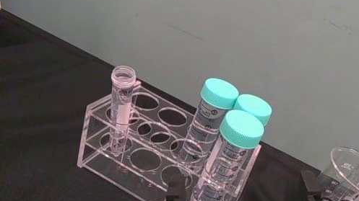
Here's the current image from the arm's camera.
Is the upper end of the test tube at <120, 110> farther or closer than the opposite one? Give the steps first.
Ends: upper <125, 65>; lower <115, 155>
Axis, lower to upper (right, down, forward): x=0.19, y=-0.69, z=-0.70
Result: Closer
